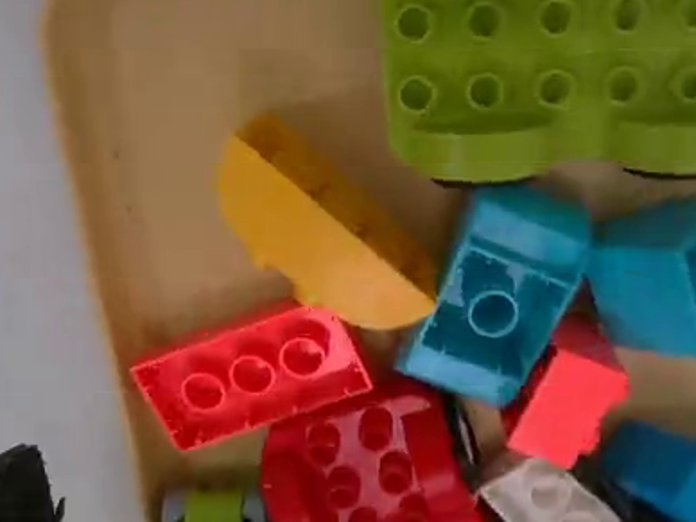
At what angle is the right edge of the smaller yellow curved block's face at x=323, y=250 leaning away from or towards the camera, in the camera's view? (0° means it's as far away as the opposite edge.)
Towards by 8 deg
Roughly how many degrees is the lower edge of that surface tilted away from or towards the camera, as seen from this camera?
Away by 19 deg
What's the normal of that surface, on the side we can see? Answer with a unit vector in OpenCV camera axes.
(-0.09, 0.34, -0.93)
